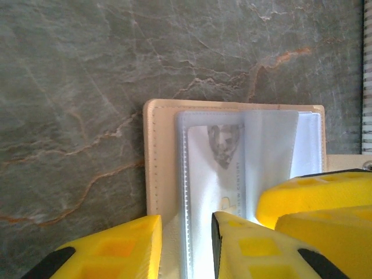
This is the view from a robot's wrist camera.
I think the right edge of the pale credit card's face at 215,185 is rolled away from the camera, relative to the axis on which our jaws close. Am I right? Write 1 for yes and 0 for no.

1

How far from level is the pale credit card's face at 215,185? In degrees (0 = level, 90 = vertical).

1 degree

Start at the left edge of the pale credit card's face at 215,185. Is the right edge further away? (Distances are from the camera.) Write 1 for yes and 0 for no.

1

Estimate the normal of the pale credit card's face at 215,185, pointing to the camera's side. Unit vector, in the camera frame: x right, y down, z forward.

[0.61, -0.01, -0.79]

